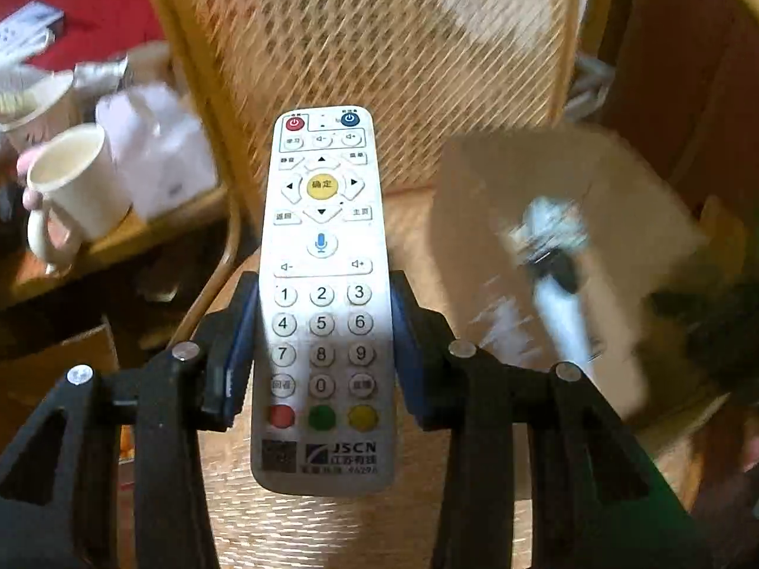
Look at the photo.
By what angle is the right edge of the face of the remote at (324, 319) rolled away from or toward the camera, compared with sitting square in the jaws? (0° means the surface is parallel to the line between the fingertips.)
Toward by 6 deg
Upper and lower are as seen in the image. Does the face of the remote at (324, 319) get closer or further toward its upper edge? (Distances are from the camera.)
Further
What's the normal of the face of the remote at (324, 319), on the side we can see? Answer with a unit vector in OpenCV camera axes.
[0.05, -0.31, -0.95]
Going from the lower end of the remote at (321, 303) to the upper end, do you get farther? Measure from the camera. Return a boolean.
True
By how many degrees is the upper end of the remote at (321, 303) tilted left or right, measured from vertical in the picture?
Right by 1 deg
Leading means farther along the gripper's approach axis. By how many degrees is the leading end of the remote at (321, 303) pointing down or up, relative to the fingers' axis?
Up by 41 deg
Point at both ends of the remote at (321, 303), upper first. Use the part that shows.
(324, 106) and (319, 496)
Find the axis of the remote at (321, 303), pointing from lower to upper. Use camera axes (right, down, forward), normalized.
[-0.06, -0.95, 0.31]
